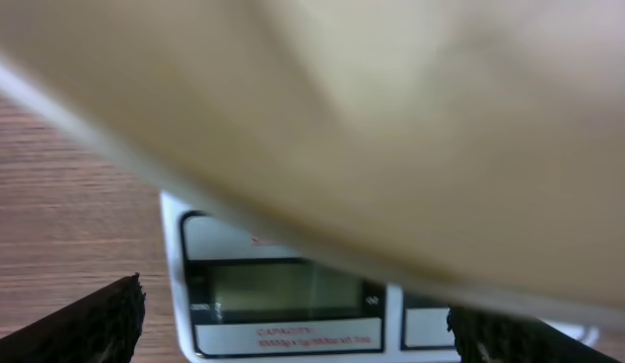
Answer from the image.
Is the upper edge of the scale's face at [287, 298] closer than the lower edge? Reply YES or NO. YES
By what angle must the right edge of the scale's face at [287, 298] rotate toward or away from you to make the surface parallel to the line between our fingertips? Turn it 2° toward me
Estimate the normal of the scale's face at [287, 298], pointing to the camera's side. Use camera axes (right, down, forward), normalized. (0.05, 0.21, -0.98)
